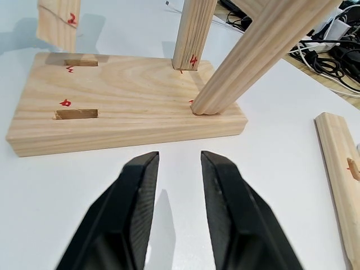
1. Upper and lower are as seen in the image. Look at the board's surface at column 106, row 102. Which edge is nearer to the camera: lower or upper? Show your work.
Normal (right, down, forward): [0.20, -0.62, -0.76]
Result: the lower edge
